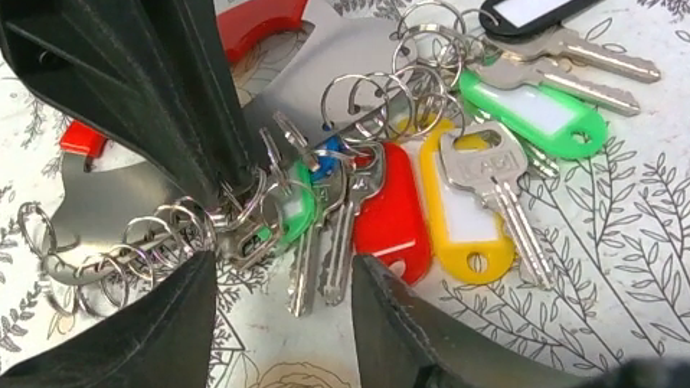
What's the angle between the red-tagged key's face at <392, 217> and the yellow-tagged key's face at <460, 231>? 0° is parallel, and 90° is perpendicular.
22°

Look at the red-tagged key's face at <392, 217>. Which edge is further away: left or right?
The left edge

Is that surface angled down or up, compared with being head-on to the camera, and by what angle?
Up by 22°

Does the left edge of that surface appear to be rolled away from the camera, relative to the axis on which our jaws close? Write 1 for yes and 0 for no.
1

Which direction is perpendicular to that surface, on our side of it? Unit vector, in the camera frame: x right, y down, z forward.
[-0.35, -0.40, -0.85]

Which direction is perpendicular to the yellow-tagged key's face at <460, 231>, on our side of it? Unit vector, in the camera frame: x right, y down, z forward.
[0.03, -0.46, -0.89]

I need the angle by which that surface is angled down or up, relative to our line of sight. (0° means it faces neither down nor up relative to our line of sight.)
Up by 24°

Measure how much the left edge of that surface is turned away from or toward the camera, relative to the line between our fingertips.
Away from the camera by 3°

